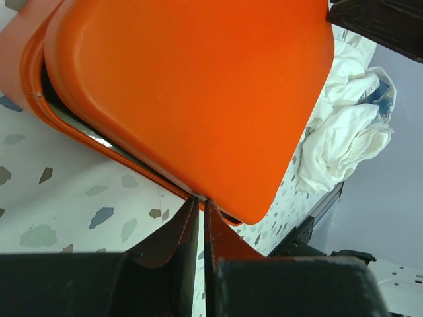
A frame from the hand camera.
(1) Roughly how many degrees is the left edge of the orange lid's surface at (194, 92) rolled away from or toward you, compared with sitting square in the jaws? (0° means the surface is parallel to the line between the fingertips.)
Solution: Toward me by 45 degrees
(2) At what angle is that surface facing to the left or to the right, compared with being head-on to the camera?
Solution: To the right by 42 degrees
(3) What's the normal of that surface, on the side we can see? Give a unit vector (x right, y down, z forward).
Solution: x=0.71, y=0.19, z=-0.68
